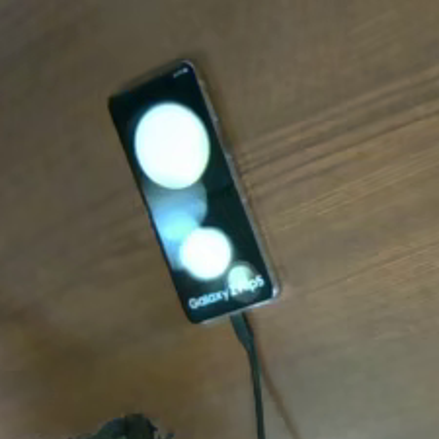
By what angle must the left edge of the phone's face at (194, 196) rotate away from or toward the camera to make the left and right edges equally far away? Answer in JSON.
{"turn": "toward", "degrees": 35}
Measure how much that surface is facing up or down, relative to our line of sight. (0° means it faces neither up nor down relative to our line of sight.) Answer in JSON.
{"direction": "down", "degrees": 6}
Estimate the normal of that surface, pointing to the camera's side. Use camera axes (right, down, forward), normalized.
x=-0.54, y=0.12, z=-0.83
